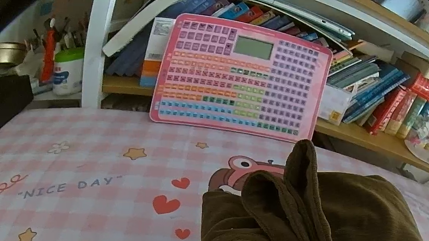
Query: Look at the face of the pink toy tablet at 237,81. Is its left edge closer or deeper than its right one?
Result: closer
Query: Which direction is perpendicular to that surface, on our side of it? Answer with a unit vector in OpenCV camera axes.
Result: x=0.09, y=-0.03, z=-1.00
